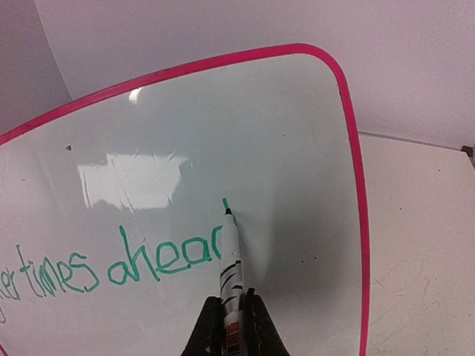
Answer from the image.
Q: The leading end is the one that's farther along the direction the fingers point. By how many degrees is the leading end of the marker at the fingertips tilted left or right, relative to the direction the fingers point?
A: Left by 2°
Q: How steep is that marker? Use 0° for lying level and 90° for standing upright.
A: 23°
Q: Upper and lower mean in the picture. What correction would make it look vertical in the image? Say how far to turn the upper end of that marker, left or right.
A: Turn it right by 2°
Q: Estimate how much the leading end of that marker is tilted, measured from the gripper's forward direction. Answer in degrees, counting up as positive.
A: -4
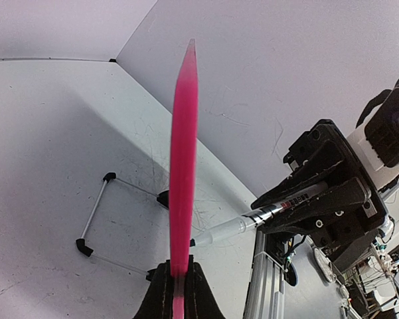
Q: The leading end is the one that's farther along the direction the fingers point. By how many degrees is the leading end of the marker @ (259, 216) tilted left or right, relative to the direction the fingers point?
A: Right by 64°
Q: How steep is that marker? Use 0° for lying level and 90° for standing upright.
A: 29°
